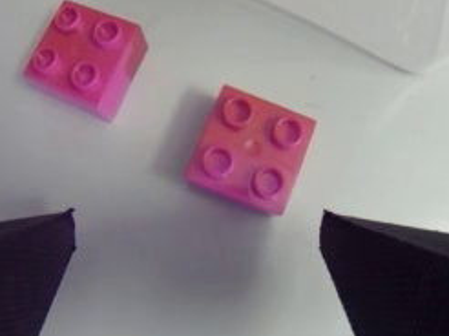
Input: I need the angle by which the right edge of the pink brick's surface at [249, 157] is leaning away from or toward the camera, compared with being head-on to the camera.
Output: 3° away
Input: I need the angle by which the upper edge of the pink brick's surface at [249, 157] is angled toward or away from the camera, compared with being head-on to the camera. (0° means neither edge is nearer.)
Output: 7° away
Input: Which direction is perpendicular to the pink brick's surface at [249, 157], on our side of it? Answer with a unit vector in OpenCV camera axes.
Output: [0.00, -0.09, -1.00]
